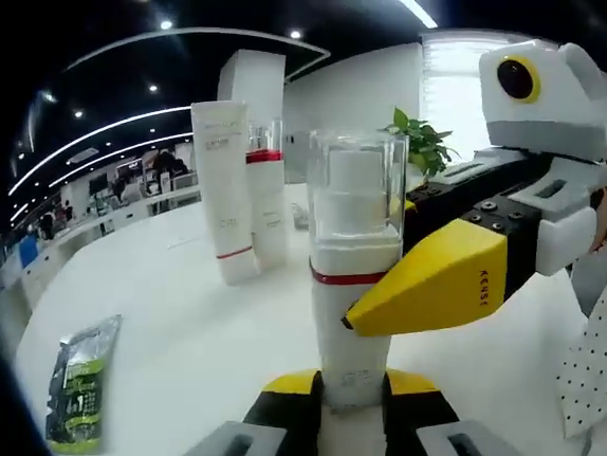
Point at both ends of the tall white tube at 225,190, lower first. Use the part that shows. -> 243,282 and 221,98
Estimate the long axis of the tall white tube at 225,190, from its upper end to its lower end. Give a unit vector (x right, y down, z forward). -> x=0.09, y=0.96, z=0.28
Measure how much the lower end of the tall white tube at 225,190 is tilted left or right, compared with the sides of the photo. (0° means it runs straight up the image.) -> 7° right
